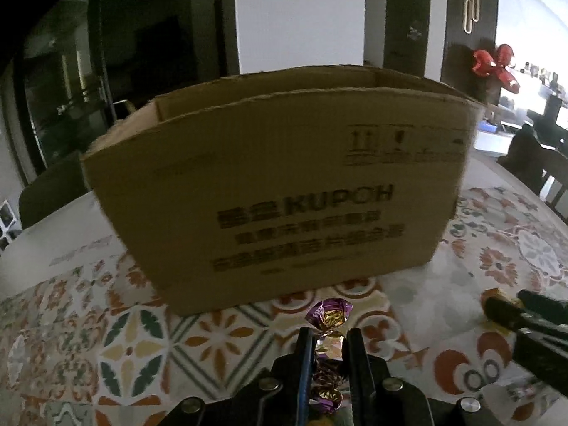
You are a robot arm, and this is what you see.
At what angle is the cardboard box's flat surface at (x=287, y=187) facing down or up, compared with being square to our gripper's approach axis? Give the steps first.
Normal (right, down, forward): (0.14, 0.60, -0.79)
Fingers: (0.16, -0.04, 0.99)
Result: down by 36 deg

